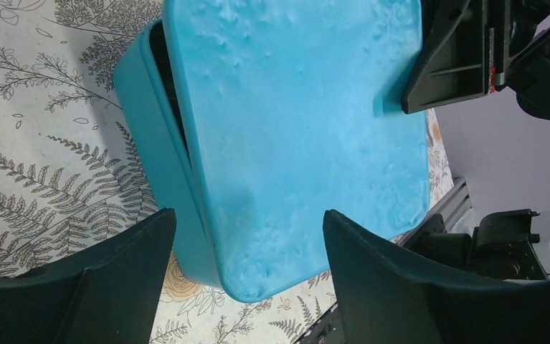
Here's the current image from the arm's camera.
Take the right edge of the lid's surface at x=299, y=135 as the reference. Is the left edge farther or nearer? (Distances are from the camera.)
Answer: Nearer
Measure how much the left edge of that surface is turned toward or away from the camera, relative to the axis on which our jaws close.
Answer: 28 degrees toward
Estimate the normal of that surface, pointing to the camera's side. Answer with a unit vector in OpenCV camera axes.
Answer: (0.52, 0.09, -0.85)
